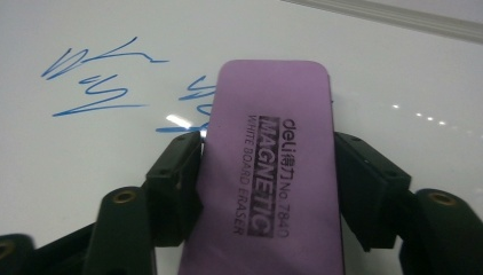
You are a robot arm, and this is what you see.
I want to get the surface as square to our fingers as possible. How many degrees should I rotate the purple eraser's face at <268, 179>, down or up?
Turn it down by 42 deg

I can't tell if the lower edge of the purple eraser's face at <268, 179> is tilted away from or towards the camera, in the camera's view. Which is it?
Towards

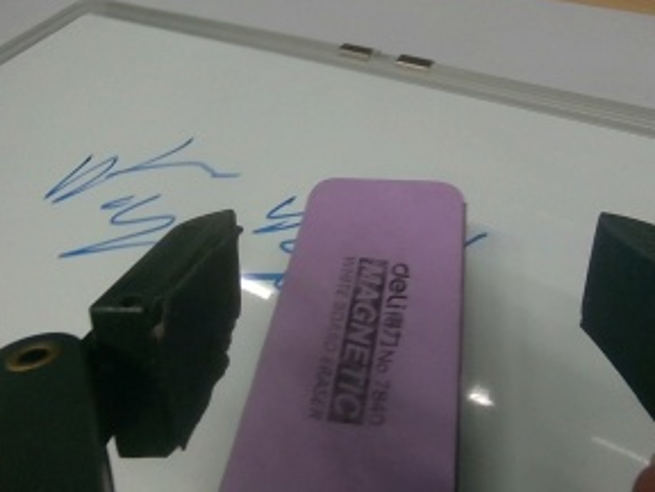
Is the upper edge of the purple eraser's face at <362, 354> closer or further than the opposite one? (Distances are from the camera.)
Further

